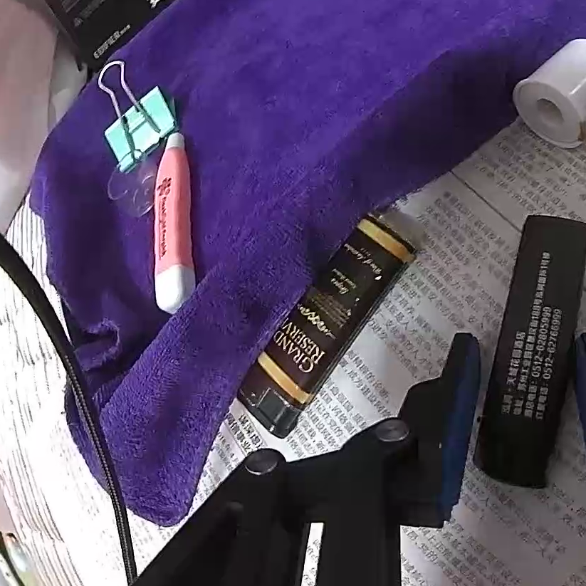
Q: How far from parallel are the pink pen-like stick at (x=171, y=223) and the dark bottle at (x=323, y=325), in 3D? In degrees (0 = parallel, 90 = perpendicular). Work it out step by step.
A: Ends: upper (x=175, y=132); lower (x=177, y=313)
Axis, lower to upper (right, down, forward): x=-0.21, y=-0.87, z=0.44
Other ends: upper (x=396, y=230); lower (x=256, y=421)
Other axis, lower to upper: x=0.62, y=-0.78, z=-0.08
Result: 59 deg
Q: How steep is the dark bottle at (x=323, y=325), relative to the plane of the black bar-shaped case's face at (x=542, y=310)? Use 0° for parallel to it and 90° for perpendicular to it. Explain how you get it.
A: Ends: upper (x=396, y=230); lower (x=256, y=421)
Axis, lower to upper (right, down, forward): x=0.62, y=-0.78, z=-0.08
Other normal: x=-0.45, y=-0.33, z=-0.83
Result: 2 deg
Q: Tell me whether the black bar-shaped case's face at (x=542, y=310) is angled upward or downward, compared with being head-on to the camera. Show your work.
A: Normal (right, down, forward): x=-0.45, y=-0.33, z=-0.83
Result: up
